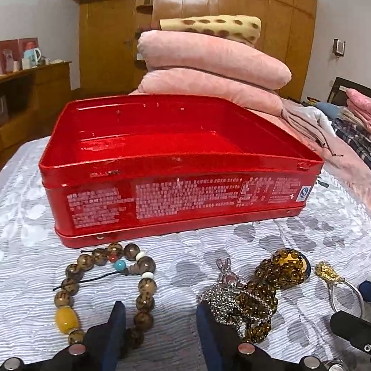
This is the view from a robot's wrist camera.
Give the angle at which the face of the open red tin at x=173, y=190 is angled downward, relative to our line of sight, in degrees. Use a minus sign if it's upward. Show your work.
Normal (right, down, forward): (0.34, 0.53, -0.78)
Result: 35
